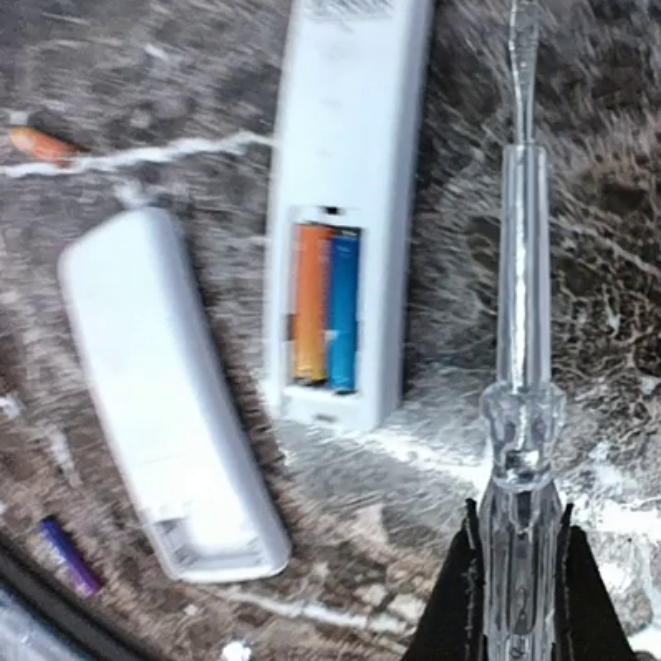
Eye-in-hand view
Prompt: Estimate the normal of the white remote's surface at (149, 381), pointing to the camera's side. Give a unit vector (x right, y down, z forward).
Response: [-0.40, 0.15, -0.90]

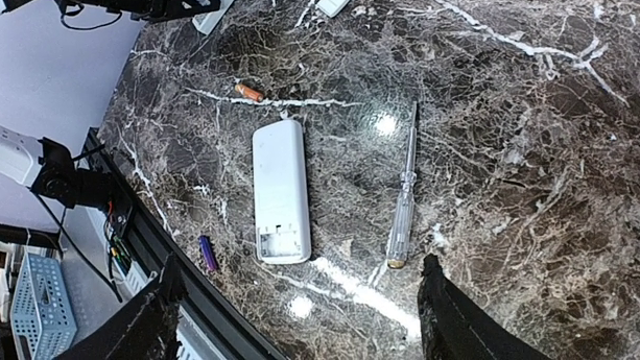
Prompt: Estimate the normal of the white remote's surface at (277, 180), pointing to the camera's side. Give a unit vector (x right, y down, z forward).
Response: [-0.52, -0.12, -0.85]

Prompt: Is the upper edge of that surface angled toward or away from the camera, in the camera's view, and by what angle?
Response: 9 degrees away

